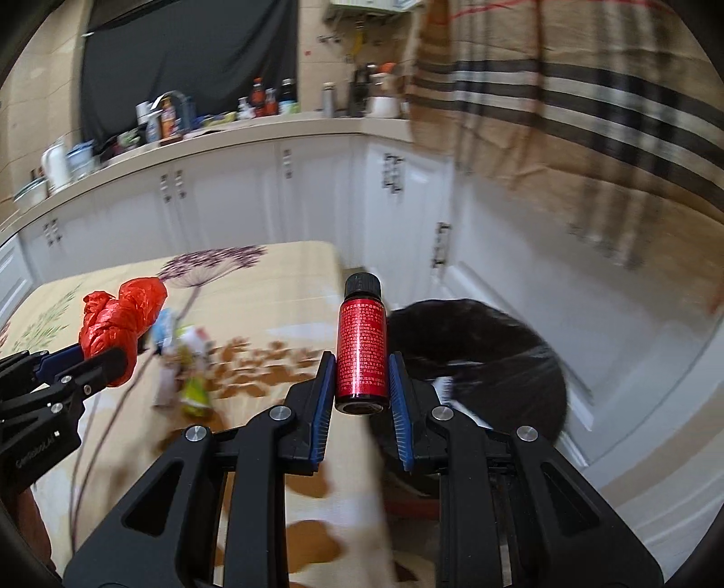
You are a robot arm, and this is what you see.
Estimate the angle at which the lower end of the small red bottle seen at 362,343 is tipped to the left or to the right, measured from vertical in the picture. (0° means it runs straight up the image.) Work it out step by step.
Ends: lower 363,415; upper 362,272
Result: 0°

